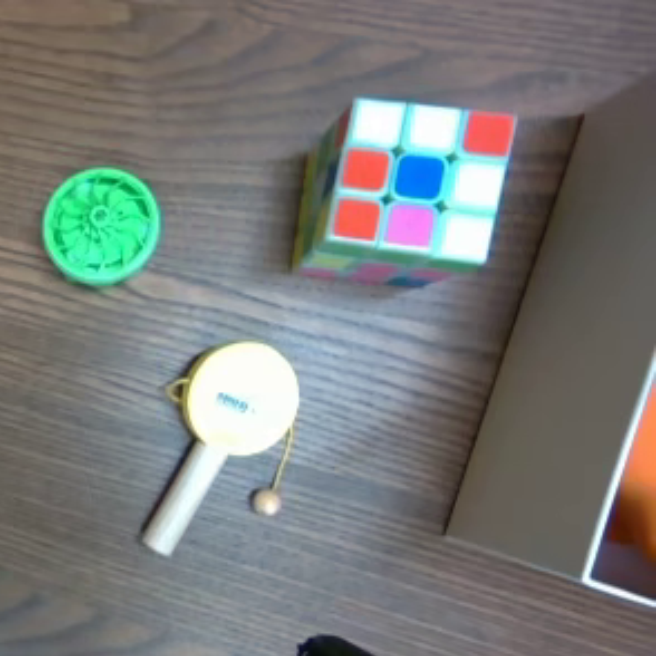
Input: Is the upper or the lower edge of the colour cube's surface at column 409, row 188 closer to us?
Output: The lower edge.
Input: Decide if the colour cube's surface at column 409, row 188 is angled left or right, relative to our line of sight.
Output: Right.
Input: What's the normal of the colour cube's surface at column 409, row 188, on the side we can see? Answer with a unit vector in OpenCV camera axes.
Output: x=0.28, y=-0.13, z=-0.95
